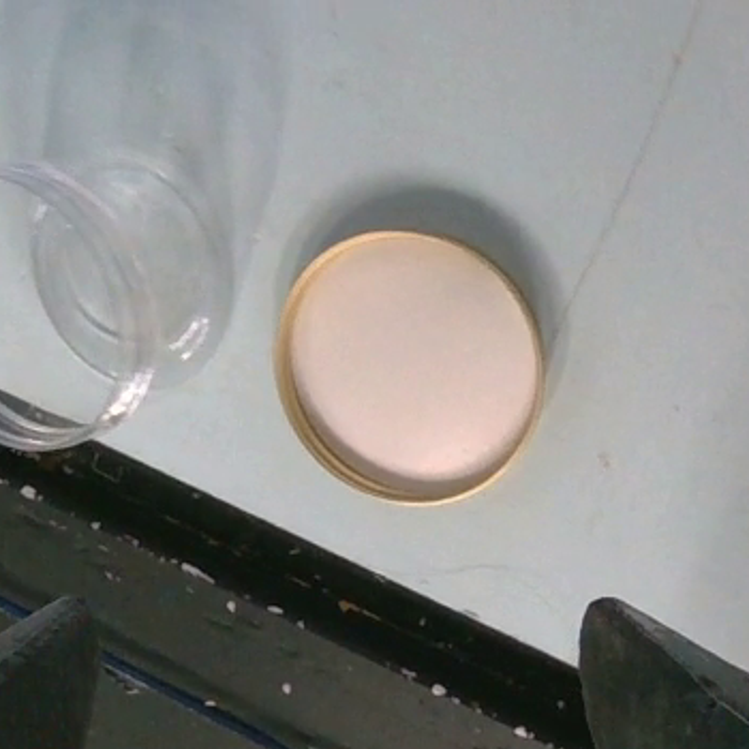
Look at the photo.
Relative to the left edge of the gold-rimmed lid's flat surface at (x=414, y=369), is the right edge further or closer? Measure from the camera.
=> closer
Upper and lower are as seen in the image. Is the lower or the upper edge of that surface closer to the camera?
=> the upper edge
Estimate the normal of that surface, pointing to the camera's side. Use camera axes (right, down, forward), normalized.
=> (-0.35, 0.24, -0.91)
